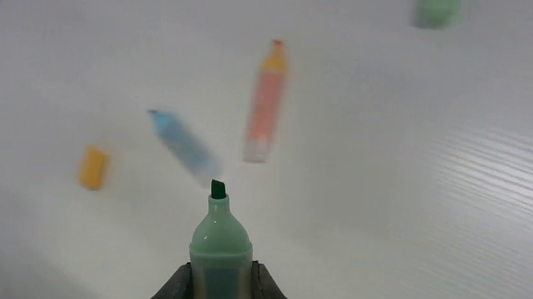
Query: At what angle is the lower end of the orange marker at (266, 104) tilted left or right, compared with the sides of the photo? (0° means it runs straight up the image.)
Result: left by 13°
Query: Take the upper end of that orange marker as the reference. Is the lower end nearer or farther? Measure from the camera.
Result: nearer
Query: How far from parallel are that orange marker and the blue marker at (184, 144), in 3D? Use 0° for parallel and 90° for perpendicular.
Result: 57°
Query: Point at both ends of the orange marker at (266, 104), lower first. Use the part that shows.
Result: (253, 162) and (281, 40)
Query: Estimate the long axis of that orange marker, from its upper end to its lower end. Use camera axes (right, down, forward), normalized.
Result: [-0.22, 0.96, -0.18]
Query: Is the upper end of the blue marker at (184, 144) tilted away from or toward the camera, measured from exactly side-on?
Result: away
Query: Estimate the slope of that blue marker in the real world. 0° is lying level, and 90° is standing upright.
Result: 0°
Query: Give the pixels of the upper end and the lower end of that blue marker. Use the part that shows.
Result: (152, 109) and (215, 178)
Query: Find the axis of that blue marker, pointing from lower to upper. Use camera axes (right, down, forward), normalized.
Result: [-0.66, -0.64, 0.39]
